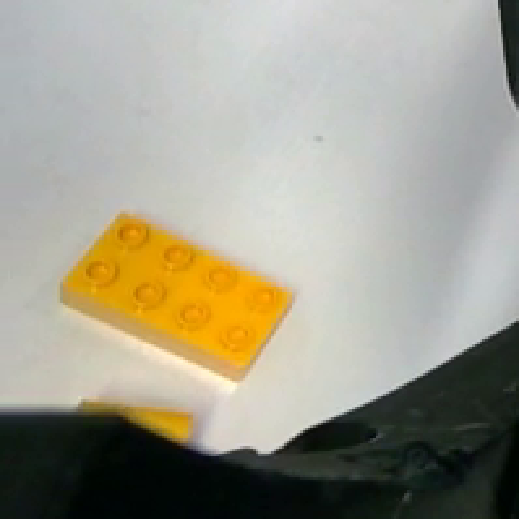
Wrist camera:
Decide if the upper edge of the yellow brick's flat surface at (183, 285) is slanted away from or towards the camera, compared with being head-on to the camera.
Away
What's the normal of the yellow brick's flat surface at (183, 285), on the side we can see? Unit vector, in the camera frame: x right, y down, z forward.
(0.08, -0.33, -0.94)
